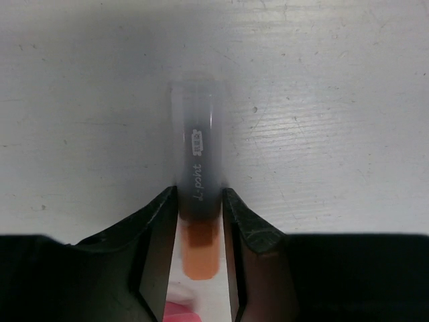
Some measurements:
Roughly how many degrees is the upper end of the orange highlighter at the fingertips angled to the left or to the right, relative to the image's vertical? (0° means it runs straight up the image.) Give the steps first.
Ends: upper column 195, row 77; lower column 201, row 279
Result: to the left by 1 degree
